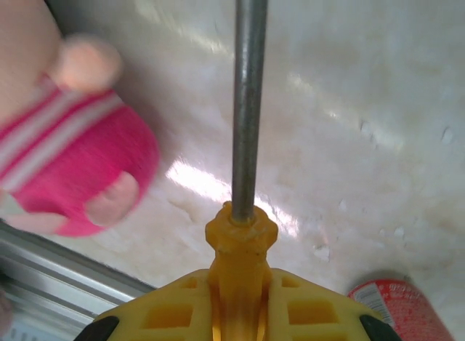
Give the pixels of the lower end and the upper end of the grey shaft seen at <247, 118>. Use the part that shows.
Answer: <240, 221> and <254, 0>
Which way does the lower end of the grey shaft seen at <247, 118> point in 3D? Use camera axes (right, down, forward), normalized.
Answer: x=-0.03, y=0.85, z=0.52
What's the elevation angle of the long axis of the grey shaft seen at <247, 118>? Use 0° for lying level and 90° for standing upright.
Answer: 11°
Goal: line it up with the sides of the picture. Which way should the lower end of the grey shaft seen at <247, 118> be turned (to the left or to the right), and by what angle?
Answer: Turn it 4° right
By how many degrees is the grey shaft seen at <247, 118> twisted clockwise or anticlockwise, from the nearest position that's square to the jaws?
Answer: 2° clockwise
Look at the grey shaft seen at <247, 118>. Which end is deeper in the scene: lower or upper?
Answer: Lower
